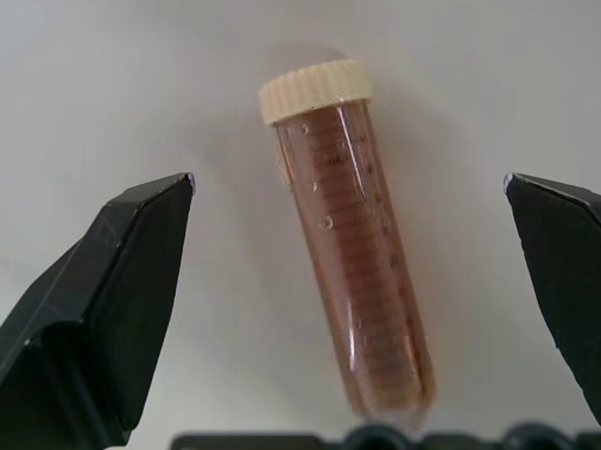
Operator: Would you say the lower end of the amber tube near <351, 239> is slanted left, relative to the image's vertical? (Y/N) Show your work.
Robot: Ends: lower <401, 431>; upper <306, 67>
Result: N
